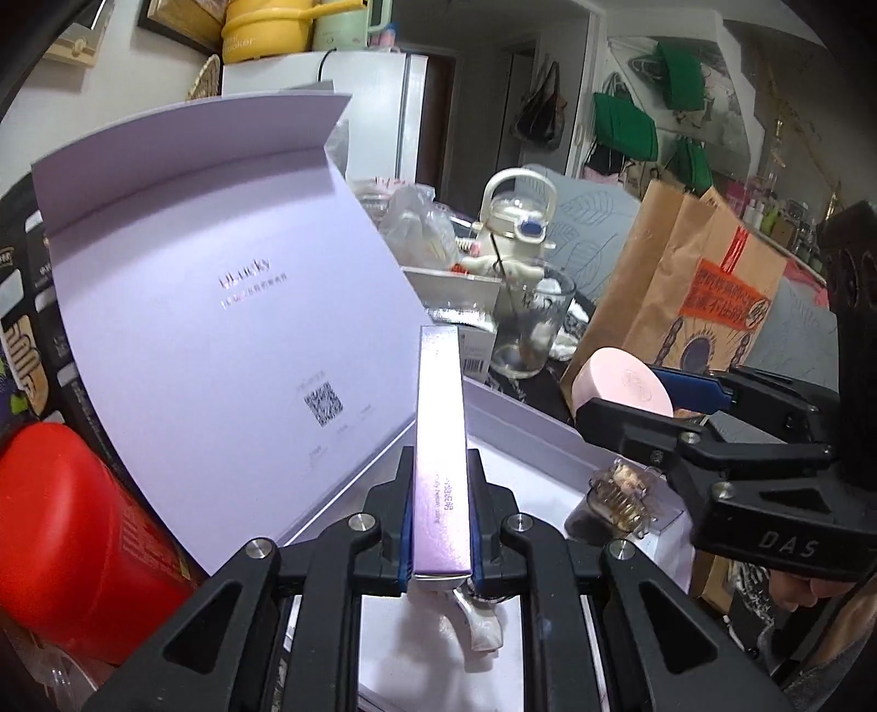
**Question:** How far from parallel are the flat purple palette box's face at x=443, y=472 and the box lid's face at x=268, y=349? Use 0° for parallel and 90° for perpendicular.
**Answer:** 45 degrees

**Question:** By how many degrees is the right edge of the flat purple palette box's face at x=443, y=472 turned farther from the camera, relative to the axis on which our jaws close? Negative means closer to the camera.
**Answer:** 0

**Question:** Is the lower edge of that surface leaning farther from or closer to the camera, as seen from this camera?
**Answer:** closer

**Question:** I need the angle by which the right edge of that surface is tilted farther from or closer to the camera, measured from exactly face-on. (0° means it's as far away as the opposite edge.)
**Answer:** farther by 2 degrees

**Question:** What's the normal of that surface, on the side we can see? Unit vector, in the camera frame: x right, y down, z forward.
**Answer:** [0.02, -0.69, -0.72]

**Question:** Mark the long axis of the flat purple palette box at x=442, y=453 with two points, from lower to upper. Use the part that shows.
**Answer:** x=442, y=581 and x=441, y=324

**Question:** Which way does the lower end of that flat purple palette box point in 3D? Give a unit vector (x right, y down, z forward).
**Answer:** [0.00, 0.73, -0.68]

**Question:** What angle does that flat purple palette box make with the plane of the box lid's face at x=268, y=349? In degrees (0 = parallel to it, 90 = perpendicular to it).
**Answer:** 17 degrees

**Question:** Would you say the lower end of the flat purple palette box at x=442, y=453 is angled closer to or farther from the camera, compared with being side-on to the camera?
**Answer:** closer

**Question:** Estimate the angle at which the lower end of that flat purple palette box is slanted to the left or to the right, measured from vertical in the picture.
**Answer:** 0 degrees

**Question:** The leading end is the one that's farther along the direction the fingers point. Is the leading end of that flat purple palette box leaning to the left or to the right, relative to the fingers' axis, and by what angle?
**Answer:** right by 1 degree

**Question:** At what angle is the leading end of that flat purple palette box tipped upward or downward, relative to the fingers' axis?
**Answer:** up by 34 degrees

